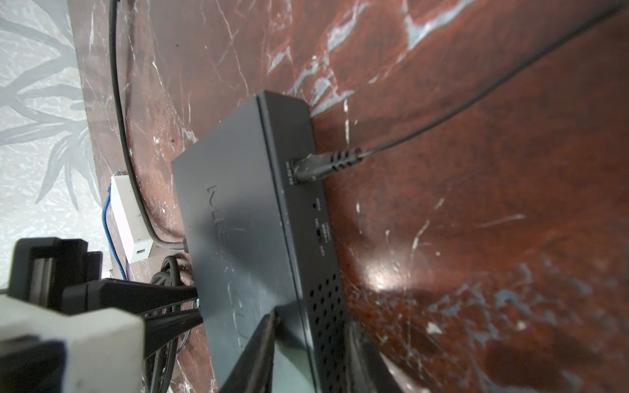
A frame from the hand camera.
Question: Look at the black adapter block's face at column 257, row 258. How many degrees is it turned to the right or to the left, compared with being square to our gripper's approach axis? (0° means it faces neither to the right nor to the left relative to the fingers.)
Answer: 42° to the left

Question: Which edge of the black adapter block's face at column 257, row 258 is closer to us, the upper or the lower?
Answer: the upper edge

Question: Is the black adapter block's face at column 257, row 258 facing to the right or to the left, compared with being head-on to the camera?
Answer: to the left

